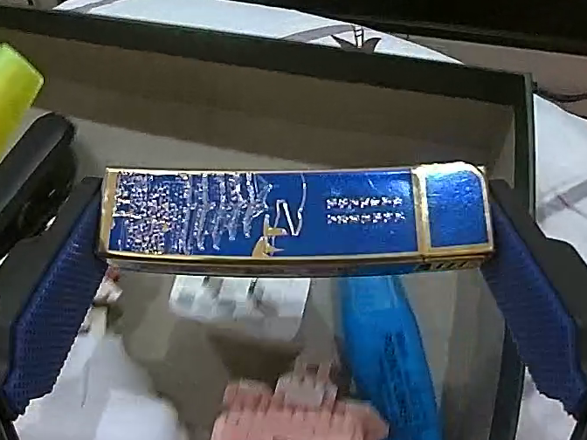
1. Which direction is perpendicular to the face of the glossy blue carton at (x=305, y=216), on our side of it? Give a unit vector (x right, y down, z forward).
(-0.03, -0.27, -0.96)
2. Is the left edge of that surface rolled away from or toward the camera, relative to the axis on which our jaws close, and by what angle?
Away by 2°.
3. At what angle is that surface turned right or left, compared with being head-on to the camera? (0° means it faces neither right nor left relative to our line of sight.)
Left by 1°.
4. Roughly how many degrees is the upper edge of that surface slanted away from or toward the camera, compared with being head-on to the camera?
Away by 16°.
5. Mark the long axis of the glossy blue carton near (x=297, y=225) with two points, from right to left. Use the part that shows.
(x=494, y=214) and (x=99, y=220)
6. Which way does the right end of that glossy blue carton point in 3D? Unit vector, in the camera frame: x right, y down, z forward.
(1.00, -0.02, -0.03)
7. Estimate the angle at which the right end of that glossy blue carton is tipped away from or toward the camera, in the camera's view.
Toward by 1°.
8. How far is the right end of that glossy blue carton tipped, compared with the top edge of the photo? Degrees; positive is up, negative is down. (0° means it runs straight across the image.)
1
